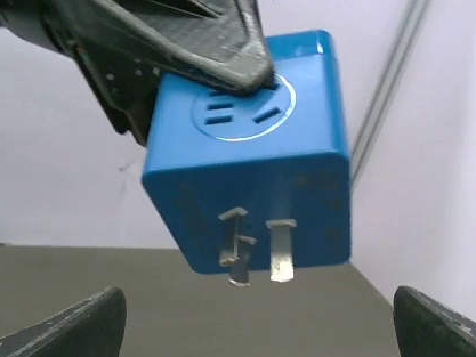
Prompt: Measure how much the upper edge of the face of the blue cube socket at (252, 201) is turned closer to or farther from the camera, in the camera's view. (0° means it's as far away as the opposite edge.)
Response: Closer to the camera by 46 degrees.

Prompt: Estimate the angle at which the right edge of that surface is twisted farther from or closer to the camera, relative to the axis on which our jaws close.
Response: Closer to the camera by 2 degrees.

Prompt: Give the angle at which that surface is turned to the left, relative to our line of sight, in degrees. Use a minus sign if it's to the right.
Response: 4

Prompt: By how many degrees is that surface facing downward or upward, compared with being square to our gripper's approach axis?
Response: Downward by 1 degree.

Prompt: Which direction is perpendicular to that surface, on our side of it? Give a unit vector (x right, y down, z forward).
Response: x=-0.08, y=0.68, z=-0.72

